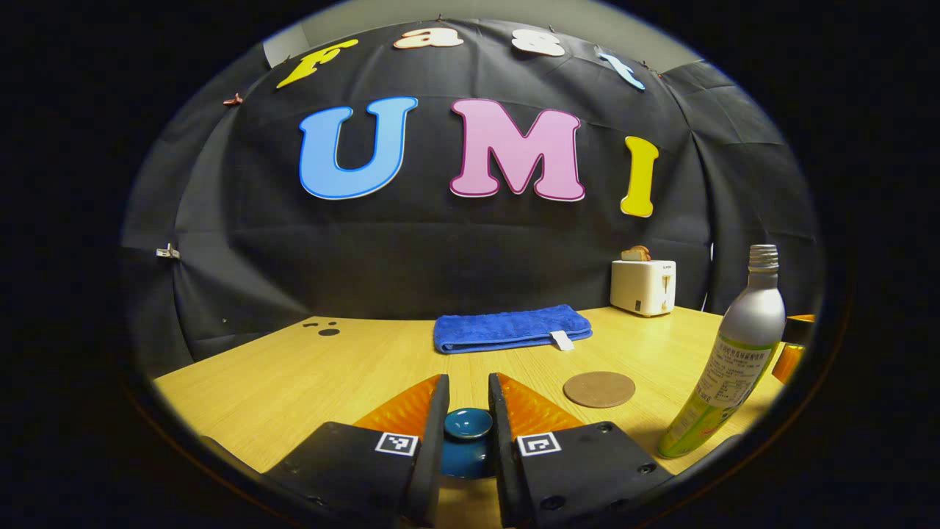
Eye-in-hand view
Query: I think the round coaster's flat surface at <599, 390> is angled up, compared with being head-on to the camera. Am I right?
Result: yep
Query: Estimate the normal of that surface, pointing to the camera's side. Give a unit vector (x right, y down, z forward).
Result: x=-0.06, y=-1.00, z=0.01
